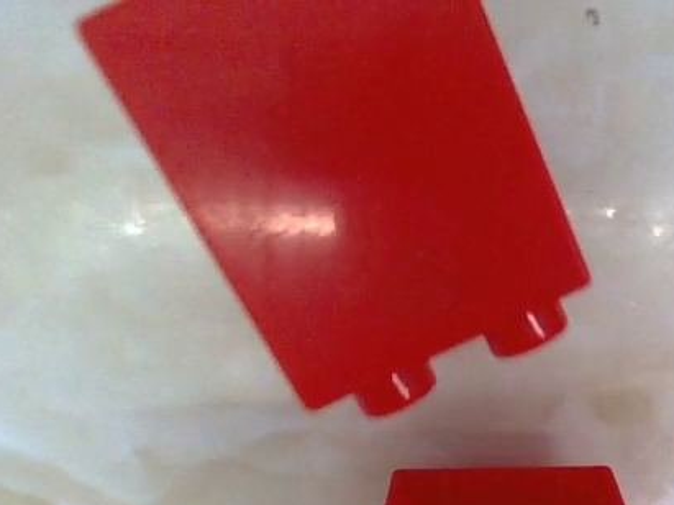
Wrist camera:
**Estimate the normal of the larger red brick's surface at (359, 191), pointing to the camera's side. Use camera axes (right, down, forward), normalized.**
[-0.16, 0.13, -0.98]

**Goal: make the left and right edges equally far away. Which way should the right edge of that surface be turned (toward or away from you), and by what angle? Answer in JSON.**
{"turn": "away", "degrees": 8}

